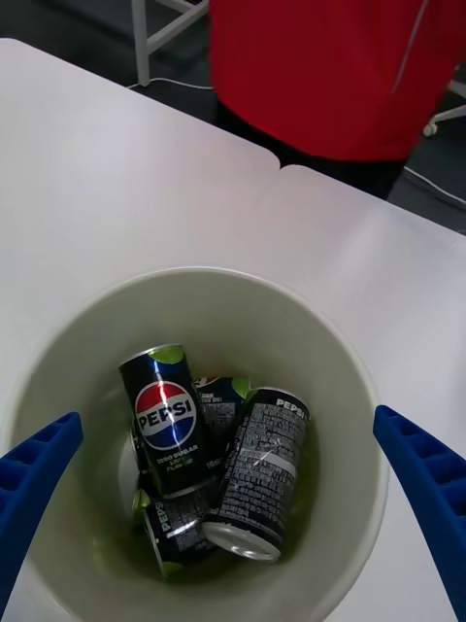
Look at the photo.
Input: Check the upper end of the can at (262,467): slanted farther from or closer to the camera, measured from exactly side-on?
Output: Farther from the camera
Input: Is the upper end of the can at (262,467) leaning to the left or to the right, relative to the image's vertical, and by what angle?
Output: To the right by 15 deg
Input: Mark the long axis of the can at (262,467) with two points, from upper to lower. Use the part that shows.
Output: (283,391) and (239,554)
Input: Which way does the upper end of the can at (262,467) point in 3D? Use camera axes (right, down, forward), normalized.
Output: [0.31, -0.69, 0.66]
